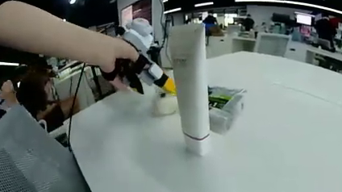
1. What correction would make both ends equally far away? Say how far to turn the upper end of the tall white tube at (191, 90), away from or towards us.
Turn it away from us by 21 degrees
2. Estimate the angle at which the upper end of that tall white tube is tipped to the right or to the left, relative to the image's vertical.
Left by 6 degrees
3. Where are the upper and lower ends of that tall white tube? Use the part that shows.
(184, 25) and (198, 155)
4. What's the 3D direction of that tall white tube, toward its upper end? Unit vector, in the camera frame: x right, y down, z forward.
(-0.16, -0.93, -0.32)
